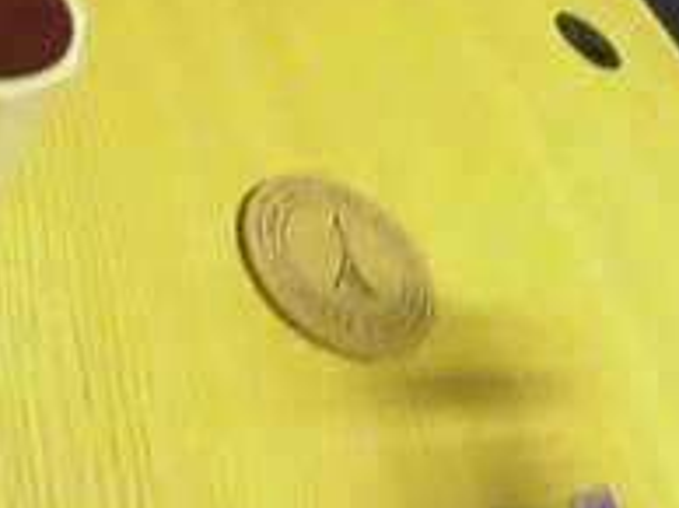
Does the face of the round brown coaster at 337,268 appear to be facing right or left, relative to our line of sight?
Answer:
right
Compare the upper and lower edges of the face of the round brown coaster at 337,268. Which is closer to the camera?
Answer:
lower
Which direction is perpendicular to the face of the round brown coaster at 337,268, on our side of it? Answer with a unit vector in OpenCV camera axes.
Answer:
[0.59, -0.53, -0.61]
